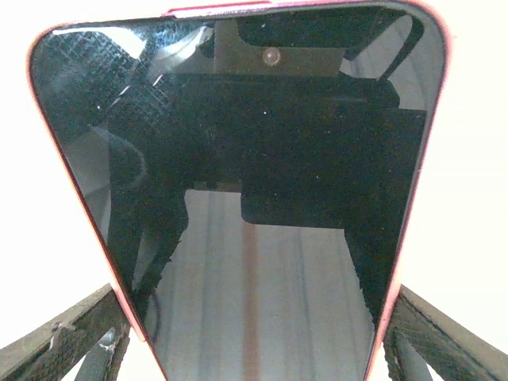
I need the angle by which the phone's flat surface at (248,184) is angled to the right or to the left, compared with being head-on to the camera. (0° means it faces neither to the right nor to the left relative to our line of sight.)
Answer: Left by 4 deg
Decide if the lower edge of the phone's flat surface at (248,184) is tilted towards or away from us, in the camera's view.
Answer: Away
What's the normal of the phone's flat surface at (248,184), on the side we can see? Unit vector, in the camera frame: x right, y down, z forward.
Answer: [-0.04, 0.47, -0.88]
